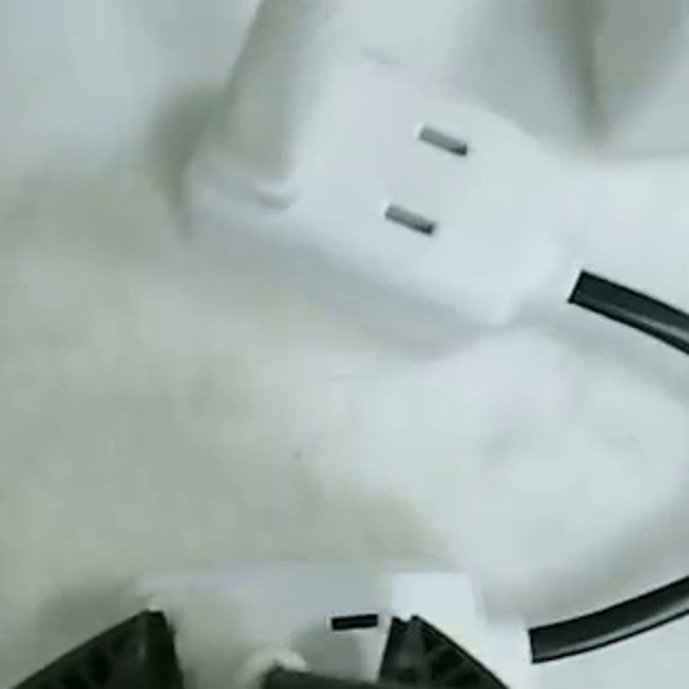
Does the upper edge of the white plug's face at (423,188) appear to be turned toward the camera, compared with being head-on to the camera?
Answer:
Nope.
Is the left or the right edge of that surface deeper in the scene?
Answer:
Right.
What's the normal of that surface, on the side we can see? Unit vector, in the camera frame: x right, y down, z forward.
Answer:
[0.19, -0.29, -0.94]
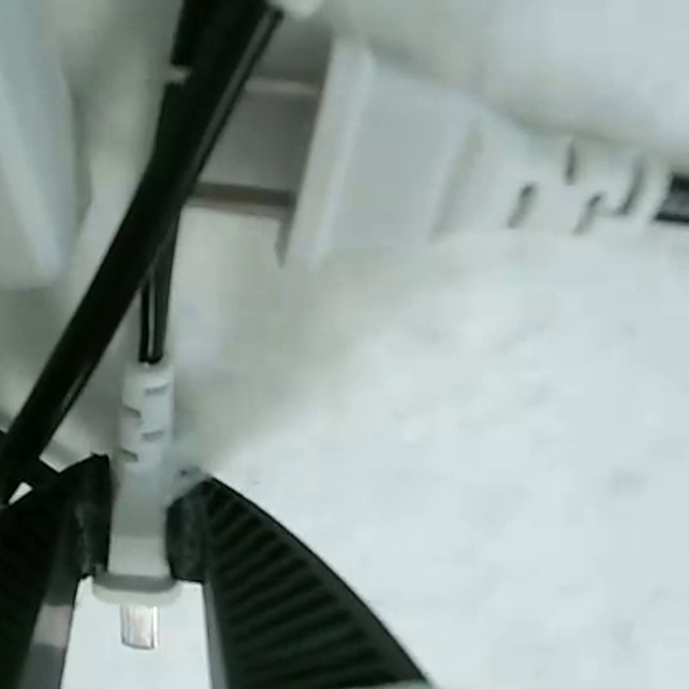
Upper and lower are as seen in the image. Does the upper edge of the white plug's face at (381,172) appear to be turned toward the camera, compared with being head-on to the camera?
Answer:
Yep.
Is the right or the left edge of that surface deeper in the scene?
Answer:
Right.
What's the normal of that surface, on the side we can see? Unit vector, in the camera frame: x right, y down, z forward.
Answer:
[0.26, 0.62, -0.74]
